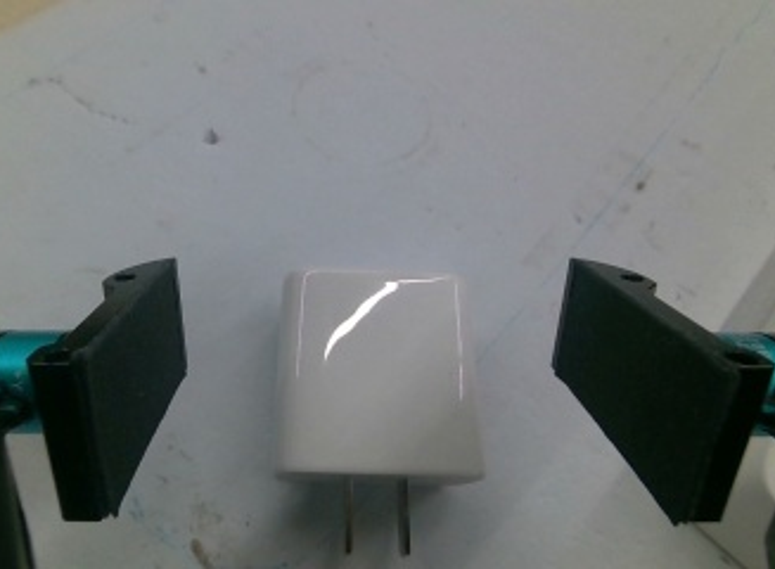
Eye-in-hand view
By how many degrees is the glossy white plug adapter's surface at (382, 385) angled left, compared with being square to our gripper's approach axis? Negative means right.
-1
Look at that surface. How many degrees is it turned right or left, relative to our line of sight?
7° right
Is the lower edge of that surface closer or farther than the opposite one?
Closer
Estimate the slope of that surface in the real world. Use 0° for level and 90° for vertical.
4°
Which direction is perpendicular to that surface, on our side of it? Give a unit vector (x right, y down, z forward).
x=0.13, y=-0.42, z=-0.90
